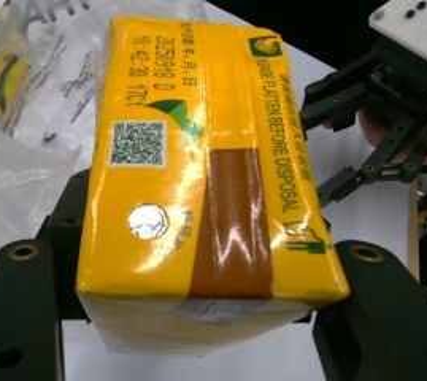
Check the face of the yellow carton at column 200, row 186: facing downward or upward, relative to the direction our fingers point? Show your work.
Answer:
Normal (right, down, forward): [0.24, -0.42, -0.88]
Fingers: [-0.21, -0.30, 0.93]
Result: Up.
